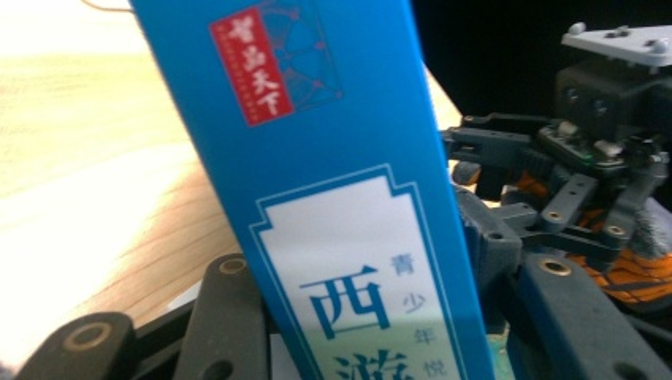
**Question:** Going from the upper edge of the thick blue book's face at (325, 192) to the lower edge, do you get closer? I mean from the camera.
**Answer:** No.

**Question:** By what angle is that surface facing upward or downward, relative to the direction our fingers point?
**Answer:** 1° down.

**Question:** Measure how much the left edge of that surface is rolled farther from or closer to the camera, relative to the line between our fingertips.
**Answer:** 1° farther.

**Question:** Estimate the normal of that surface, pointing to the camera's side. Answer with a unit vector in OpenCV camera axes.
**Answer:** [-0.02, 0.33, -0.94]

